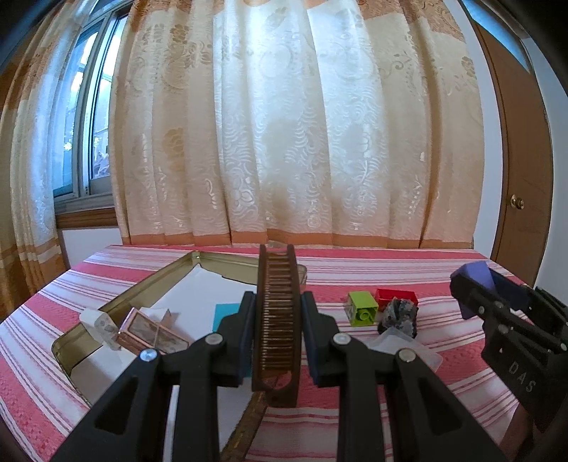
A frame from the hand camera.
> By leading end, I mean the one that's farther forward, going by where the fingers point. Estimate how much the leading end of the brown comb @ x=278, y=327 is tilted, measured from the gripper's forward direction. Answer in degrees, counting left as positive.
-1
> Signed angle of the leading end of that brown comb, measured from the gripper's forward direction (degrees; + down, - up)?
-32
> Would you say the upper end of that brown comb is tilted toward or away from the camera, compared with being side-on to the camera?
away
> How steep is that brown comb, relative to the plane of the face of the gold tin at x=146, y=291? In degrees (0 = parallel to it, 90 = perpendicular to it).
13 deg
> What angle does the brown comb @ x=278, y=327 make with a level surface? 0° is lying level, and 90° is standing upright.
27 deg
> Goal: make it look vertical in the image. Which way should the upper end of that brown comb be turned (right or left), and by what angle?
turn it 1 deg left
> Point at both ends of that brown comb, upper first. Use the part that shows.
x=279, y=245 and x=276, y=408
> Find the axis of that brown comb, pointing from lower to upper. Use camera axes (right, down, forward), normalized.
(-0.01, -0.69, 0.72)
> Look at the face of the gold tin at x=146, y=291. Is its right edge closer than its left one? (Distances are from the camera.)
nope
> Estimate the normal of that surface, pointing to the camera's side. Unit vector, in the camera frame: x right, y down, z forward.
(0.97, 0.06, -0.24)
